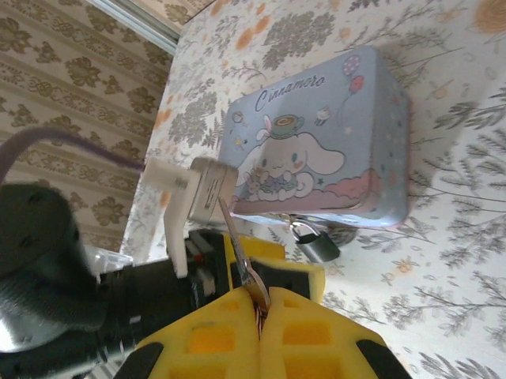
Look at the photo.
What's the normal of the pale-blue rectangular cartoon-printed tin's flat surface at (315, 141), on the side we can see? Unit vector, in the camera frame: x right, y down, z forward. (-0.71, -0.26, -0.65)
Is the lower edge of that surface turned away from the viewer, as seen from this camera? no
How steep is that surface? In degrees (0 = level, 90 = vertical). 1 degree
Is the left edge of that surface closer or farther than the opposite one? farther
